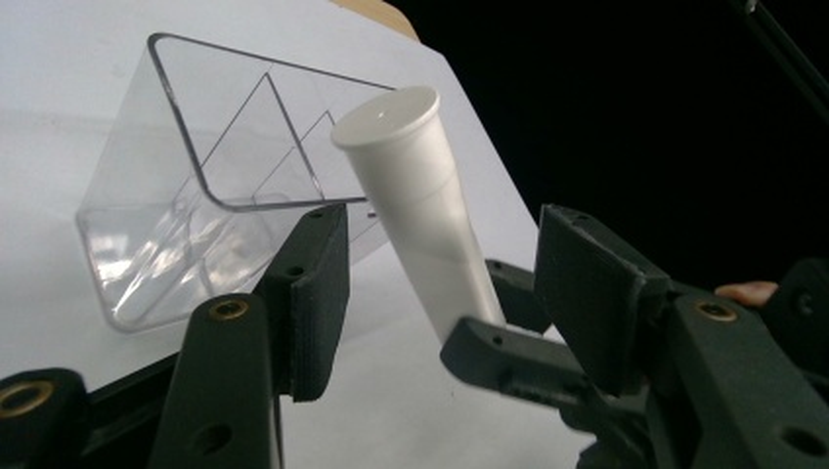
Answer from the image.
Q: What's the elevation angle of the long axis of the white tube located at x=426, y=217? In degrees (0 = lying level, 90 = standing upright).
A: 26 degrees.
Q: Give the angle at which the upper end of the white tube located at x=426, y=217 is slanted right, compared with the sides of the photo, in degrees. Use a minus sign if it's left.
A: -24
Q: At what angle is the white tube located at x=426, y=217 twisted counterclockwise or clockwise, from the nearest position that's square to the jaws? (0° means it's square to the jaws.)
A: 21 degrees counterclockwise.
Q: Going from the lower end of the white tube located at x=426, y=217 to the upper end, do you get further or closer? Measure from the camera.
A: Closer.
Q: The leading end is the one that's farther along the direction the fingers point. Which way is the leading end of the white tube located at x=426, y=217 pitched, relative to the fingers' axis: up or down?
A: Down.
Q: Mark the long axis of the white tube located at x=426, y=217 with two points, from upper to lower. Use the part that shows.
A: x=373, y=99 and x=477, y=334
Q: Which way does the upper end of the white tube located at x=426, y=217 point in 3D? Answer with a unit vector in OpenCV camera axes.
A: (-0.34, -0.71, -0.62)
